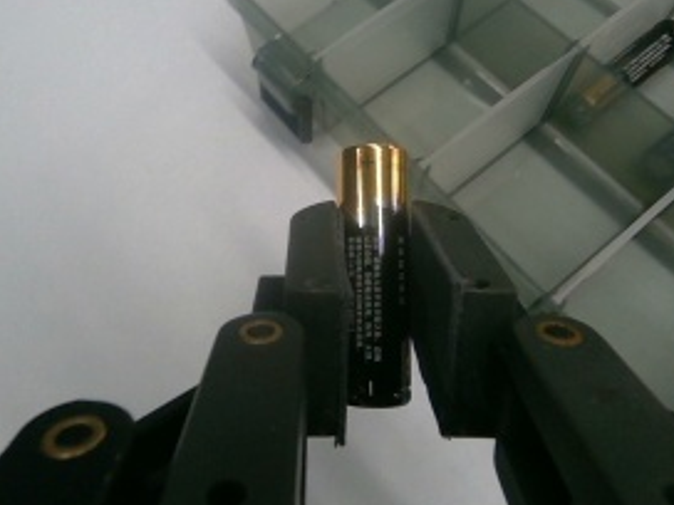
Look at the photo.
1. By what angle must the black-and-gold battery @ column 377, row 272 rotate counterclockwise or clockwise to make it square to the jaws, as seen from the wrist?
Turn it clockwise by 1 deg.
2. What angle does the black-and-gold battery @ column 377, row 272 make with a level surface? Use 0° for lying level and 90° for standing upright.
13 deg.
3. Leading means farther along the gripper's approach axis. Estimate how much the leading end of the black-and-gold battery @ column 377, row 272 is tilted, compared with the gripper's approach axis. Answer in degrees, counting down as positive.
-64
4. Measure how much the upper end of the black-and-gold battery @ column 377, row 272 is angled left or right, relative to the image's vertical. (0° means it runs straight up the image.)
Left by 2 deg.
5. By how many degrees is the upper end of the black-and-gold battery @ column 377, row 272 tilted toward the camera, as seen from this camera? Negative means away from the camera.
-4
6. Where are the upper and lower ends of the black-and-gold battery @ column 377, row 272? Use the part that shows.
column 373, row 144 and column 381, row 405
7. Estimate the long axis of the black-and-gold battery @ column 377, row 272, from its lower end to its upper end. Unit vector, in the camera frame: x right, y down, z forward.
x=-0.02, y=-0.99, z=0.10
